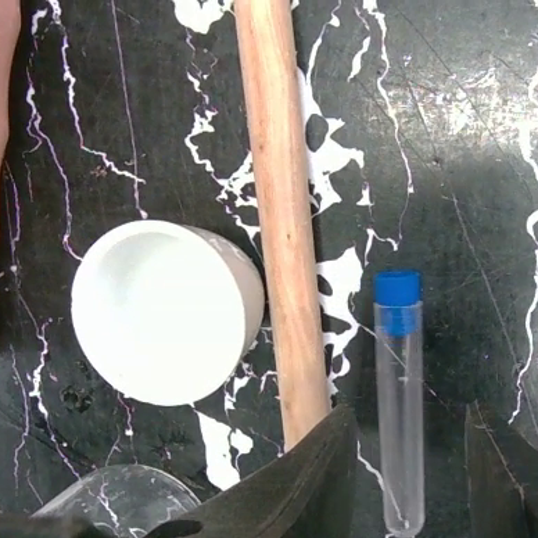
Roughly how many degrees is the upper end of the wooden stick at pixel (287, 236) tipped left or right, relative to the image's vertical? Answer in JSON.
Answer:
{"direction": "left", "degrees": 6}
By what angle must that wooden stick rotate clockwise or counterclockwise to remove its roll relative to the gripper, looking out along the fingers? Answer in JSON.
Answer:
{"turn": "clockwise", "degrees": 4}
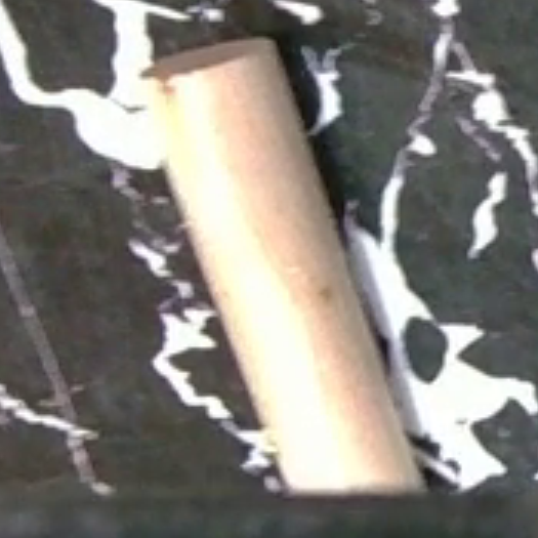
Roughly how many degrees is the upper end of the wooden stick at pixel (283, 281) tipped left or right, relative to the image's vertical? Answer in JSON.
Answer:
{"direction": "left", "degrees": 20}
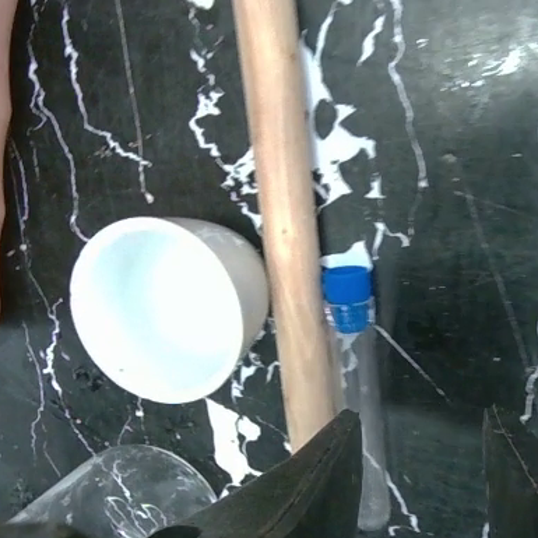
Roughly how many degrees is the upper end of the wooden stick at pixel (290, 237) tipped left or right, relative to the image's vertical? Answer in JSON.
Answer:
{"direction": "left", "degrees": 6}
